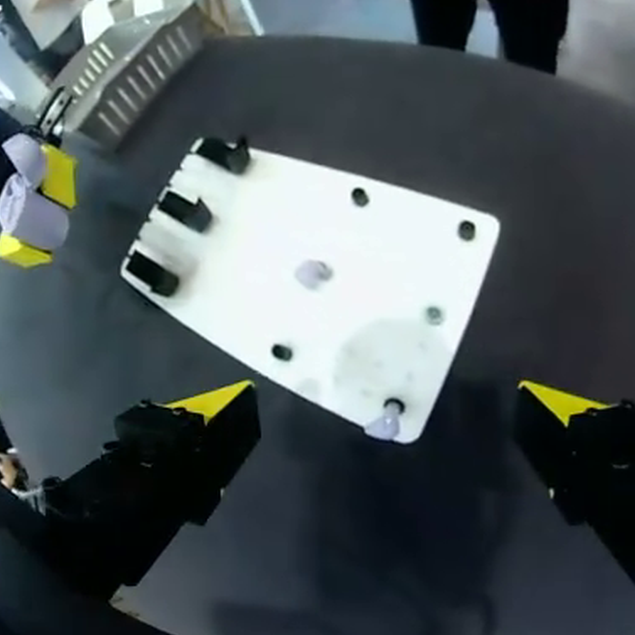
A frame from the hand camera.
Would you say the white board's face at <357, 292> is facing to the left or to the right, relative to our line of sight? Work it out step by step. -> Normal (right, down, forward): (-0.34, -0.21, -0.92)
Result: left
